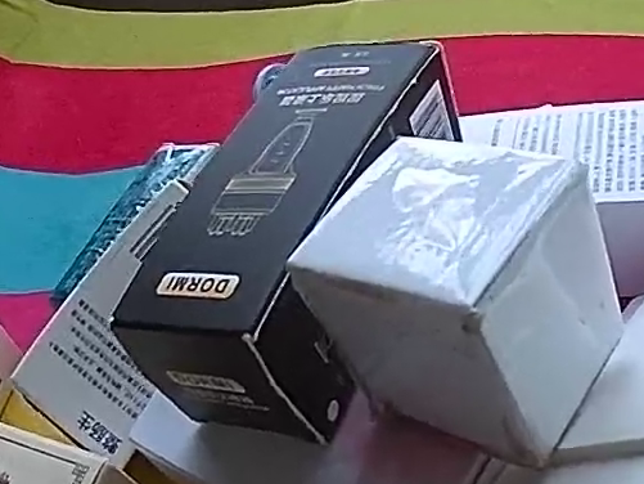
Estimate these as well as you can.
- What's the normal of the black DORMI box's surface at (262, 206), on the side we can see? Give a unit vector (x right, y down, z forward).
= x=-0.36, y=-0.66, z=-0.66
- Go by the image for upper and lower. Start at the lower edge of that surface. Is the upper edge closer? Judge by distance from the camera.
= No.
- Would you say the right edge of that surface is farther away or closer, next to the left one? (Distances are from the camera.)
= Closer.
